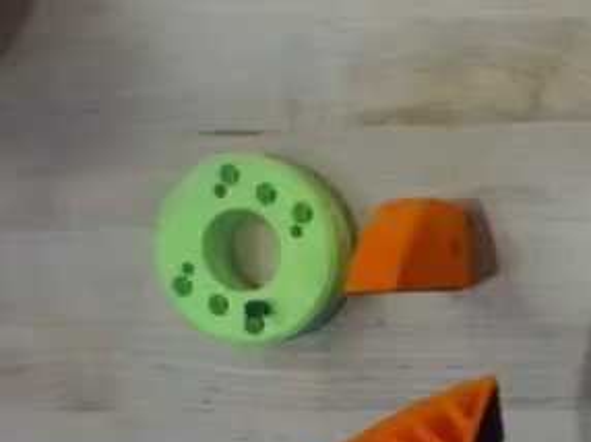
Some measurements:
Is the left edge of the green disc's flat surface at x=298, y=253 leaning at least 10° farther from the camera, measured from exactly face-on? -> yes
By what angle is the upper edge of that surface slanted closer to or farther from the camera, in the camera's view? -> 2° farther
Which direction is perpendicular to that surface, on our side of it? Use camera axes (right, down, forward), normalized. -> [-0.50, -0.06, -0.86]
